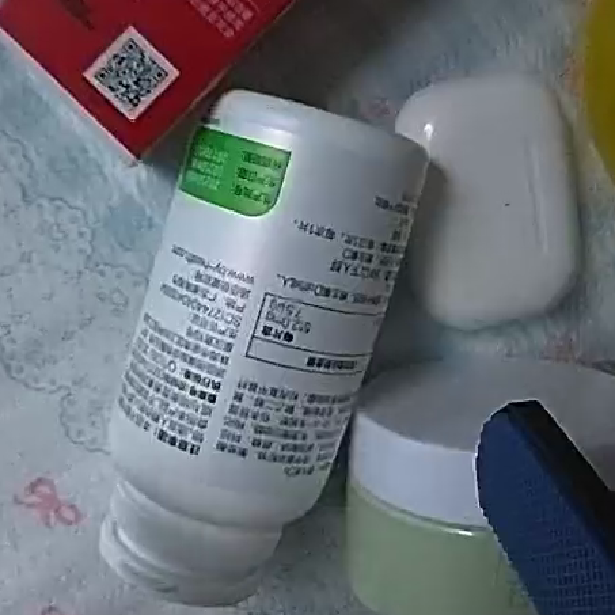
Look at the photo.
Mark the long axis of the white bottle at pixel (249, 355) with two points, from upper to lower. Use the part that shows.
(325, 109) and (165, 596)
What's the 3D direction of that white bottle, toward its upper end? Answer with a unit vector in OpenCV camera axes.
x=0.30, y=-0.93, z=-0.22
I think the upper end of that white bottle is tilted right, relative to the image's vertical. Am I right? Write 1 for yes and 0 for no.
1
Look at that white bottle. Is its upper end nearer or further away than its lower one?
Nearer
